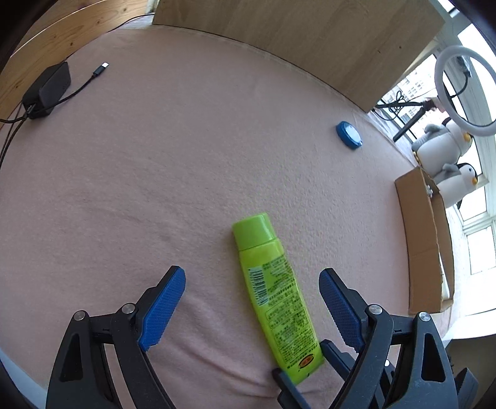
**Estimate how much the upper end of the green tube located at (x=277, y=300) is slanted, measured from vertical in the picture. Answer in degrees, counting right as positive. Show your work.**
Ends: upper (x=249, y=217); lower (x=306, y=381)
Result: -19

